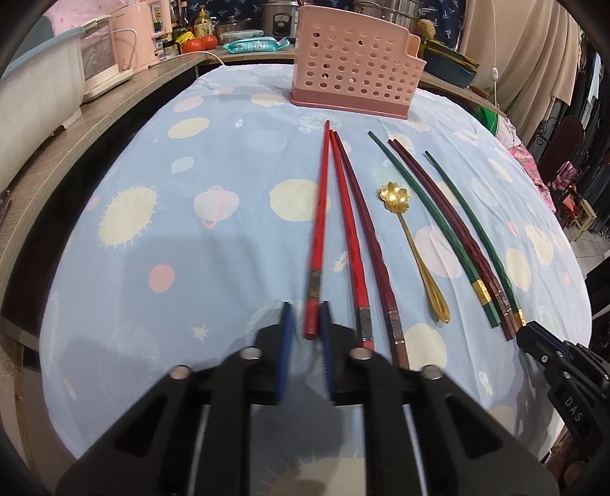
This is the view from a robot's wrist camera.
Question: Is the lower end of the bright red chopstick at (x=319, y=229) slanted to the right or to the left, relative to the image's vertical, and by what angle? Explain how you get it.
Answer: Ends: lower (x=309, y=339); upper (x=327, y=120)
Result: 5 deg left

